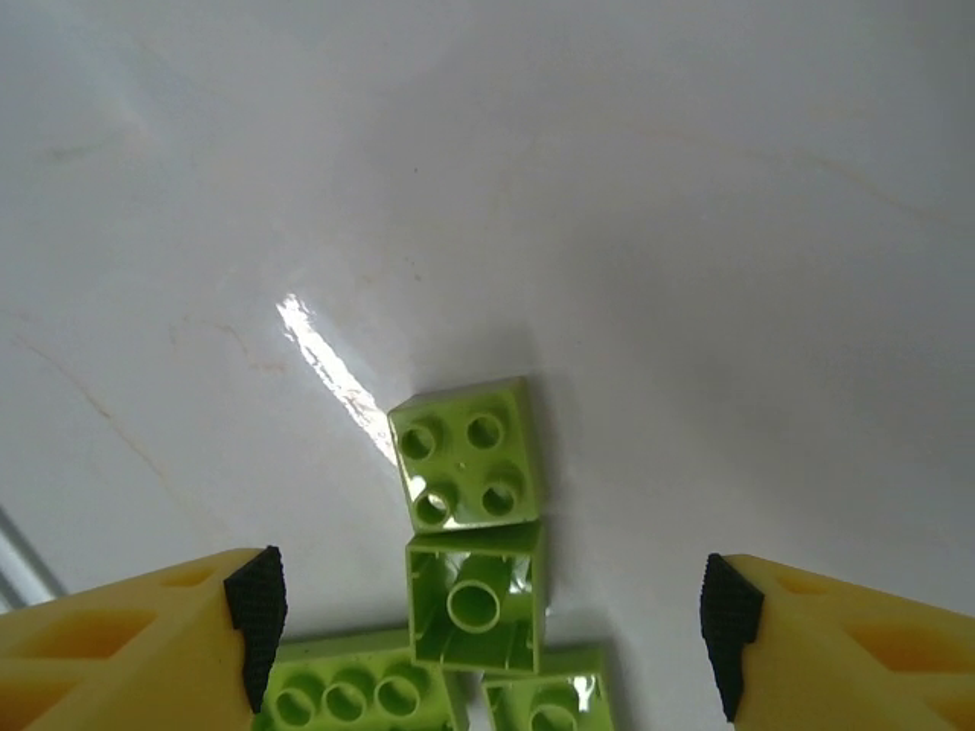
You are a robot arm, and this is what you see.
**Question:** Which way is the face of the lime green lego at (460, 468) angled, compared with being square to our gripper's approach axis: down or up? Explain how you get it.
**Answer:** Normal (right, down, forward): [-0.12, 0.11, -0.99]
Fingers: [0.01, -0.45, 0.89]
Result: up

